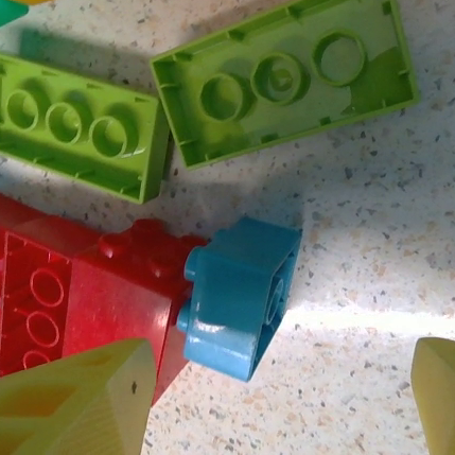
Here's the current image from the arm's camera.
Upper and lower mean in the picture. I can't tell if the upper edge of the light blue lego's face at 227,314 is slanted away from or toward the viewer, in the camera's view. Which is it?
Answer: toward the viewer
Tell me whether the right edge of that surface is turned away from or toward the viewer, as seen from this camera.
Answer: toward the viewer
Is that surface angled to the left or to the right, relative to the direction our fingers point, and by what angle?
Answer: 15 degrees to the left
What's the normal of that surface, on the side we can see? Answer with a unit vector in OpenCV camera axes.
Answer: x=-0.37, y=0.21, z=-0.91
